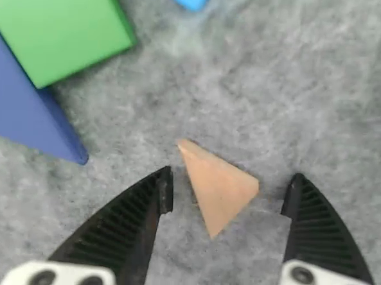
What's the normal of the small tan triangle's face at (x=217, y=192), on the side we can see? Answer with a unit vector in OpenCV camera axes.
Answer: (-0.08, 0.48, -0.87)
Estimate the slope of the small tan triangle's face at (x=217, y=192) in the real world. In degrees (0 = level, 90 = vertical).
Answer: 4°.
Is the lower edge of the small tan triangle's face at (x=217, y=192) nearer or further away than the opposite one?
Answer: Further away.
